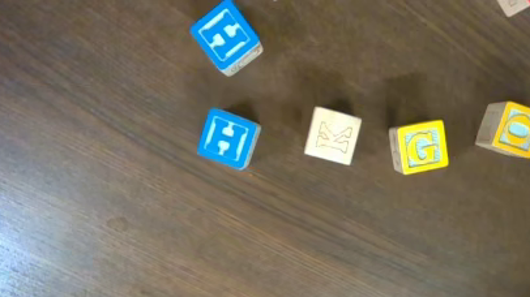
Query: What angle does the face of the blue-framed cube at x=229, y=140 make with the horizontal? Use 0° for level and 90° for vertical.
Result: 1 degree
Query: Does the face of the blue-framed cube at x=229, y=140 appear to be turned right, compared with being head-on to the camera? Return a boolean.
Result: false
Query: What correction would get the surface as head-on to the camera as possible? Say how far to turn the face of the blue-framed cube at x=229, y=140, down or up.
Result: turn it up by 1 degree
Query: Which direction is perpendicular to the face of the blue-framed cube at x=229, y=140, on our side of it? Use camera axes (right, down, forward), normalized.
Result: (-0.09, 0.04, -0.99)
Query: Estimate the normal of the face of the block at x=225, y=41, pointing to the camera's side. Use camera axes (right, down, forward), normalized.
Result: (-0.09, 0.03, -1.00)
